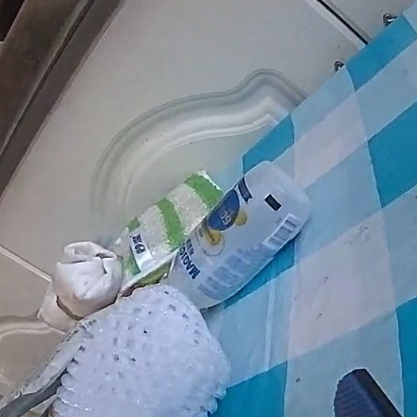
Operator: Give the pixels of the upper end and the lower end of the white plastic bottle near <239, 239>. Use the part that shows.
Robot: <293, 180> and <183, 298>
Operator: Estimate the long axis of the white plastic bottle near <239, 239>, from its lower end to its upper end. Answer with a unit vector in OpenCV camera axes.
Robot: (0.62, -0.71, -0.34)
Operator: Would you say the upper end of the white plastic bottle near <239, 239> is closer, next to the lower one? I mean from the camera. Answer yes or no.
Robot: Yes.
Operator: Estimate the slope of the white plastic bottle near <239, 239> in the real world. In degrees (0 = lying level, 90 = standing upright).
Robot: 2 degrees.
